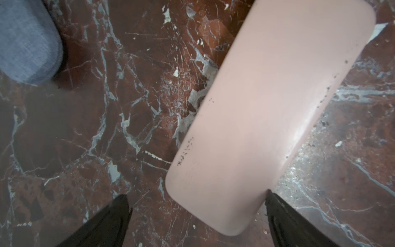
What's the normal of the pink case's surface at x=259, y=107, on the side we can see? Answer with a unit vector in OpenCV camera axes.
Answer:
[-0.20, 0.03, -0.98]
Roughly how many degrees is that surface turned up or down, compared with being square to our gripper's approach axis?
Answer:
25 degrees up
